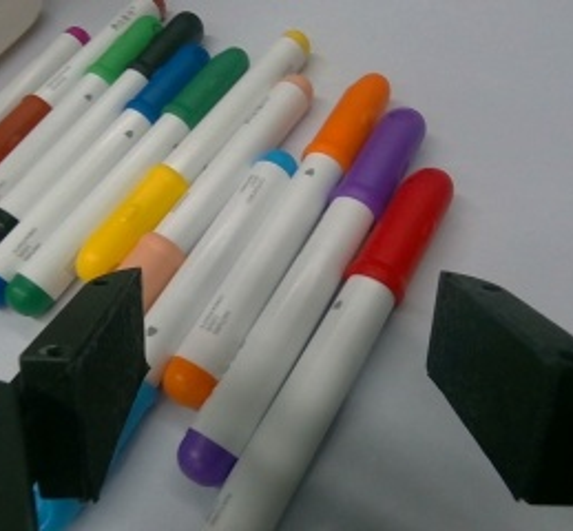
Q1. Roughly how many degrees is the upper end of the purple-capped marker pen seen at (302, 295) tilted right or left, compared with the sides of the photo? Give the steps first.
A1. Ends: upper (411, 109); lower (194, 480)
Result: Right by 30 degrees.

